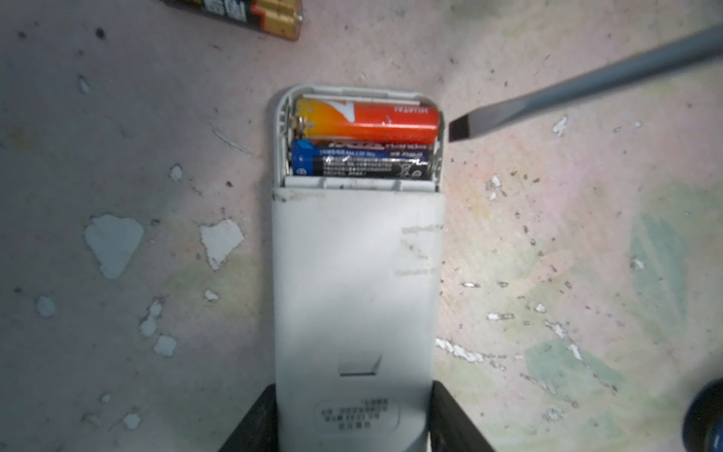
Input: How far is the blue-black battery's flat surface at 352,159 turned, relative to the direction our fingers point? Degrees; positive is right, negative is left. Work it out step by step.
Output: Normal (right, down, forward): (0.13, 0.05, -0.99)
Fingers: (-0.05, -0.38, 0.92)
Result: 5
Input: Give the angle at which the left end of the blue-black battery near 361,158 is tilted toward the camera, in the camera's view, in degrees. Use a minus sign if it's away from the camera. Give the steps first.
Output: Ends: left 290,159; right 433,157
Axis, right to left (right, down, forward): (-0.99, 0.03, -0.14)
Result: 9
